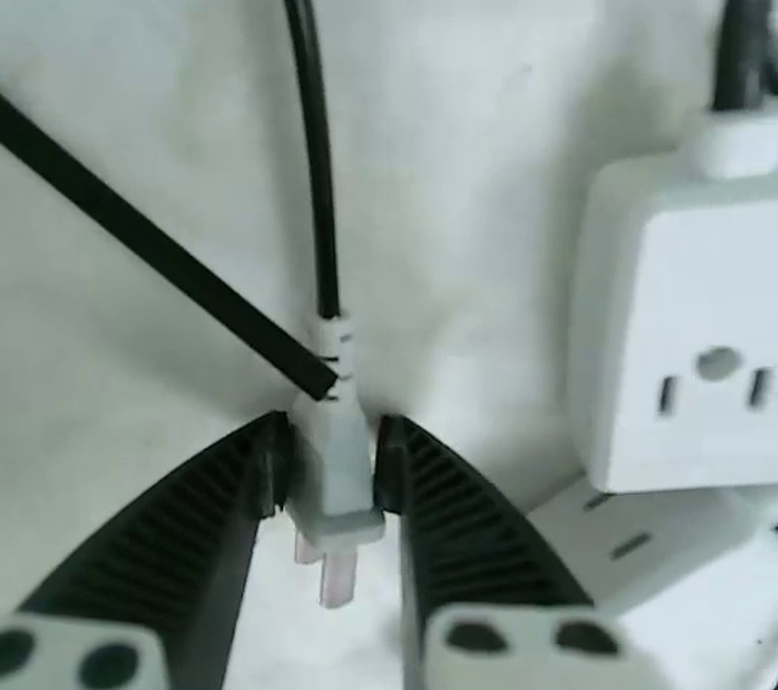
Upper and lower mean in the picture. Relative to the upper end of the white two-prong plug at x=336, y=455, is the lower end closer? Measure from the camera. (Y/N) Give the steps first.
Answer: Ends: lower x=332, y=607; upper x=339, y=317
Axis, upper to lower (right, down, forward): (-0.04, 0.99, 0.16)
Result: N
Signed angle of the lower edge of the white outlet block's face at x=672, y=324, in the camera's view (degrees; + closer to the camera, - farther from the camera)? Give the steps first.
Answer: Normal (right, down, forward): (0.00, 0.52, -0.85)
Result: -32
